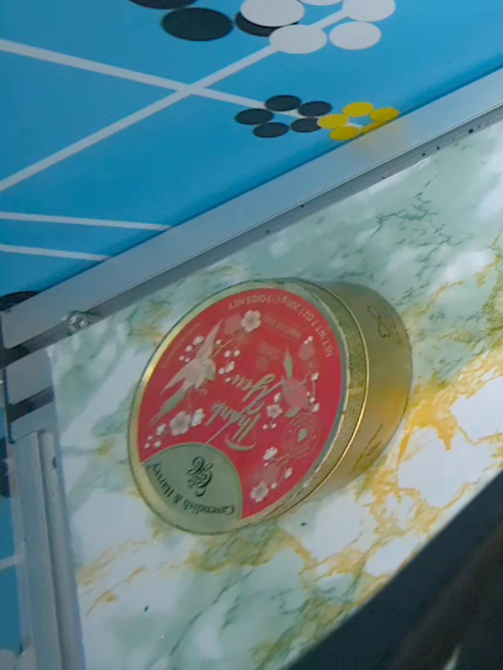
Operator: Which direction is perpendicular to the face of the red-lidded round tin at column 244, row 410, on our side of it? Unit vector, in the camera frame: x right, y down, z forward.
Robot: [-0.70, -0.03, -0.72]
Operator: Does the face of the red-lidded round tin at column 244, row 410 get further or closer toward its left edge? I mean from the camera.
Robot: Further.
